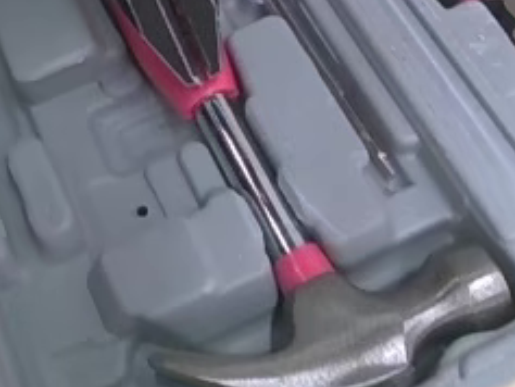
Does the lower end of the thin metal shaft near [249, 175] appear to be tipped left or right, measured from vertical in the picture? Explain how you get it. Ends: lower [294, 250]; upper [205, 101]
Result: Right.
